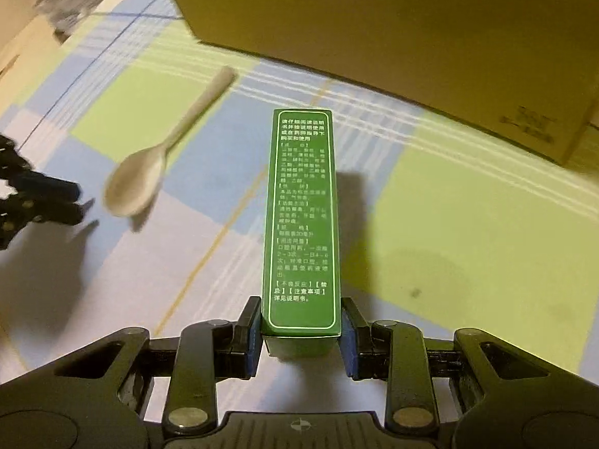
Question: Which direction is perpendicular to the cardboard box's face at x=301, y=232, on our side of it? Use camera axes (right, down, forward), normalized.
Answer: [-0.02, -0.45, -0.89]

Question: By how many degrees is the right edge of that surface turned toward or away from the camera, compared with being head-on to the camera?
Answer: Toward by 1°.

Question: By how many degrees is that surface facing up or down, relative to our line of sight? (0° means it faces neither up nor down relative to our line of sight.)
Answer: Up by 26°.

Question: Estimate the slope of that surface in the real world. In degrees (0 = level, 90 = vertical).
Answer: 11°.

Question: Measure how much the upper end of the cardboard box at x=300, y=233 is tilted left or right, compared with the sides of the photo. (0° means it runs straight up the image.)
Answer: 0°.

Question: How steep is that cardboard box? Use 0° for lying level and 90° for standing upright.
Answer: 1°.

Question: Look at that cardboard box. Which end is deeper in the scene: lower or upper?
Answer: Upper.

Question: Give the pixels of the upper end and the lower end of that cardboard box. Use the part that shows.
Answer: x=301, y=109 and x=299, y=357

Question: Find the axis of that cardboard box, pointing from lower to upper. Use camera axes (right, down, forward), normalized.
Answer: [0.01, -0.89, 0.45]

